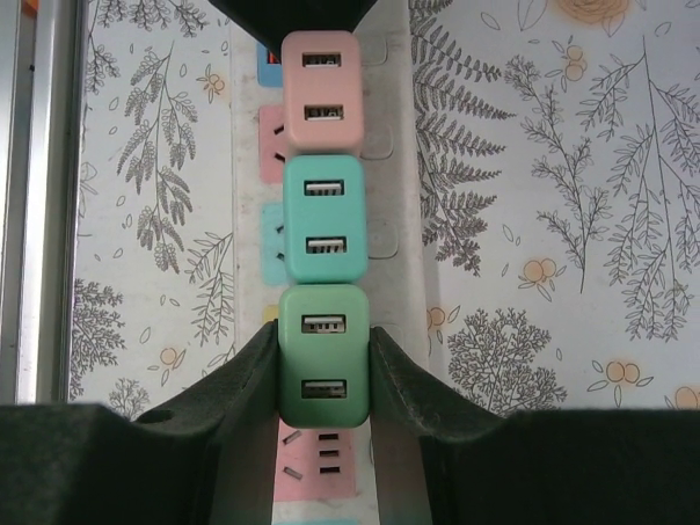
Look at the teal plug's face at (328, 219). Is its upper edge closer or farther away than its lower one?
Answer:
Farther away
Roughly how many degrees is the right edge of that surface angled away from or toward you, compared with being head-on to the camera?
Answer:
2° away from me
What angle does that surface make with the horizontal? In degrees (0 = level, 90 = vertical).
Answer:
5°
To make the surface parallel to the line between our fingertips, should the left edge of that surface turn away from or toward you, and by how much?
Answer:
Turn it 3° away from me
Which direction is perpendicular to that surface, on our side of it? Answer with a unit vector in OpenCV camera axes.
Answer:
[0.09, -0.22, -0.97]
